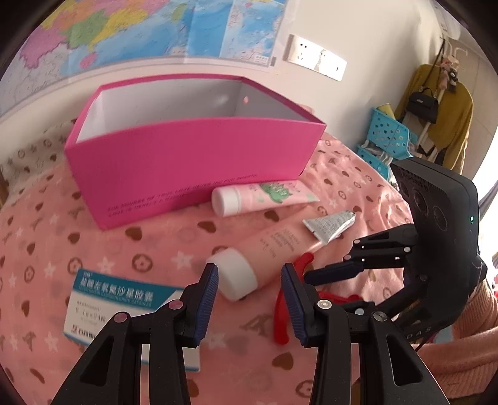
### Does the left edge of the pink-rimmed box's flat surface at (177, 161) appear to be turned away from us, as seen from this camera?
no

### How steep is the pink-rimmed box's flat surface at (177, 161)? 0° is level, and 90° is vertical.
87°

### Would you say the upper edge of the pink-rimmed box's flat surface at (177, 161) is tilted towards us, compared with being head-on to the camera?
yes

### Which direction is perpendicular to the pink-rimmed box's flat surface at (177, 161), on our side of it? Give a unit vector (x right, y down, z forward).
(0.49, 0.70, -0.52)

